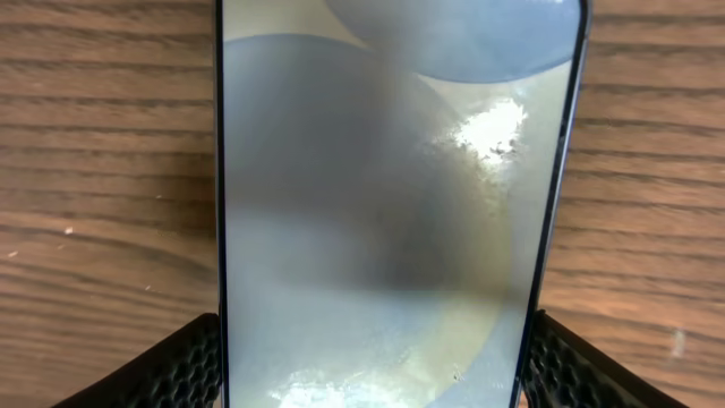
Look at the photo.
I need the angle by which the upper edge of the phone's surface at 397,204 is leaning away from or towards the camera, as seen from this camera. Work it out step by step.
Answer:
Normal (right, down, forward): [-0.02, 0.19, -0.98]
Result: Towards by 11 degrees.
